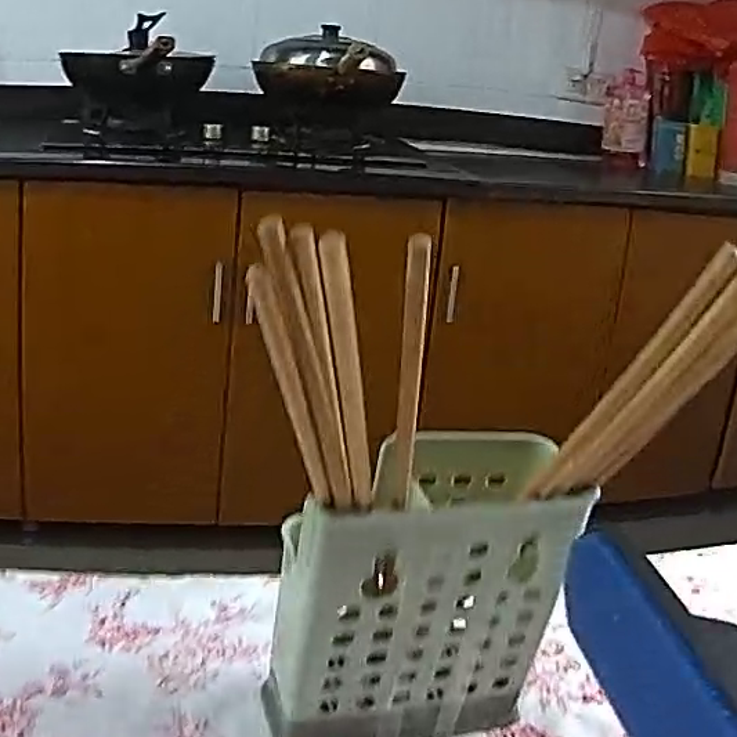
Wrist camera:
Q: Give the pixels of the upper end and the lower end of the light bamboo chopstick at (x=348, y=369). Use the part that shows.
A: (x=331, y=231) and (x=362, y=507)
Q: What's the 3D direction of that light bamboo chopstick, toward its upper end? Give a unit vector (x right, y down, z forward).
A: x=-0.07, y=-0.72, z=-0.69
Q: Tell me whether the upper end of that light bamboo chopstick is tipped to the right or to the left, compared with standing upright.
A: To the left
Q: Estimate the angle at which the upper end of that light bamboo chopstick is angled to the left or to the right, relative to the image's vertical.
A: To the left by 6°
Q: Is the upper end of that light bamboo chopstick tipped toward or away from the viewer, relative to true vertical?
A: Toward the viewer
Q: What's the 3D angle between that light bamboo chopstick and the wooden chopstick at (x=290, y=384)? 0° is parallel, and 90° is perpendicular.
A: 4°
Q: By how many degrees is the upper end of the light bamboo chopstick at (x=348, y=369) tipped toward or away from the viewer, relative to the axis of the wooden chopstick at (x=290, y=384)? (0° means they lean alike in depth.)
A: Toward the viewer by 1°
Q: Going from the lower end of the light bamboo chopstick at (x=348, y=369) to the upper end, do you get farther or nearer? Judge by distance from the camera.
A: Nearer
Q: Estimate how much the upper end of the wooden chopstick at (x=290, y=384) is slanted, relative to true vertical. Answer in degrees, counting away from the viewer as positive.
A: -25
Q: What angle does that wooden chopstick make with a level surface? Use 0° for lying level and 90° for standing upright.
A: 61°
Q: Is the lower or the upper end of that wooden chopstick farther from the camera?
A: The lower end
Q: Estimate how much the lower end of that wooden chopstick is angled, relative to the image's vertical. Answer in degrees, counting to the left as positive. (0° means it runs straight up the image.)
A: -16
